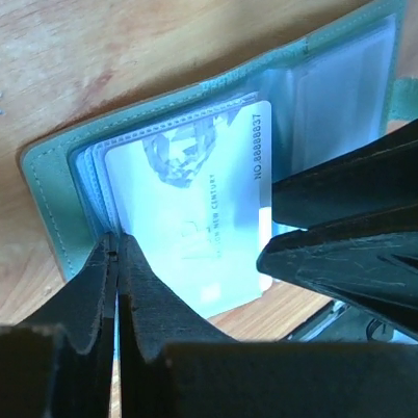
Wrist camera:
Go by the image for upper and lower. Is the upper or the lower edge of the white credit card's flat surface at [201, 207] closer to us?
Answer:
Upper
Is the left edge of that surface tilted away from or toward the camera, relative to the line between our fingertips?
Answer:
Toward
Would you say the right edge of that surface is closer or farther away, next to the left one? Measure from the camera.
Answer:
Farther away
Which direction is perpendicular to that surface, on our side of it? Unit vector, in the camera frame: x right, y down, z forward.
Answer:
(0.48, 0.50, -0.72)
